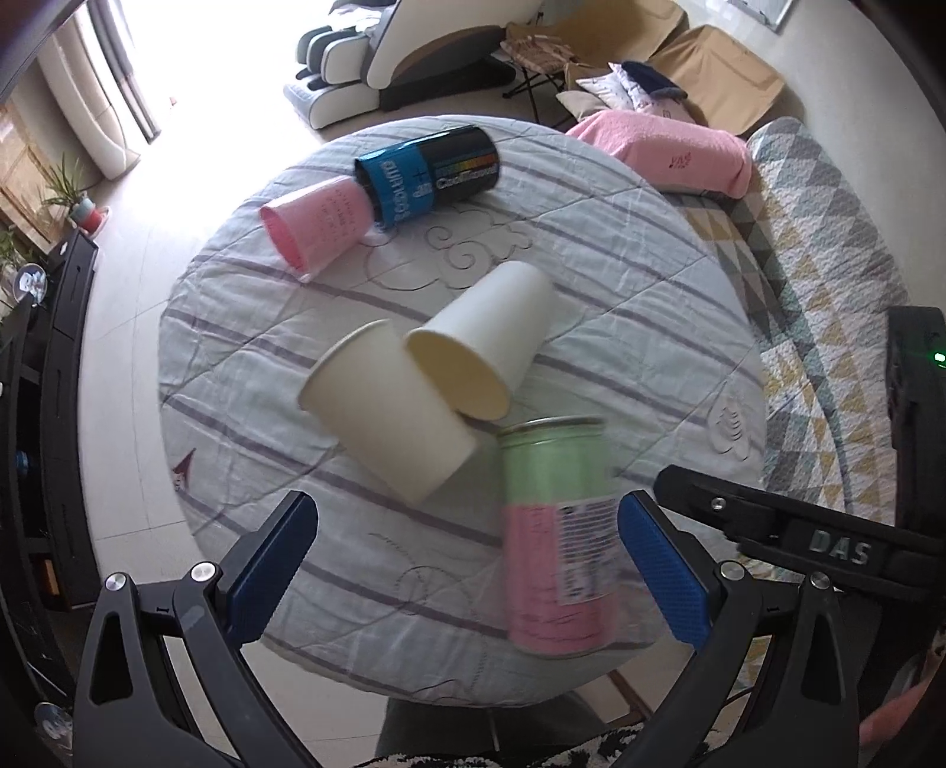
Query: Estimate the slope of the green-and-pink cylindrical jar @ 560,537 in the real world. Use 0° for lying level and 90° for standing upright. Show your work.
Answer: Ends: upper 552,417; lower 560,656
Axis, lower to upper (right, down, forward): (-0.04, -0.95, 0.32)
Up: (0.12, -0.29, -0.95)
Result: 2 degrees
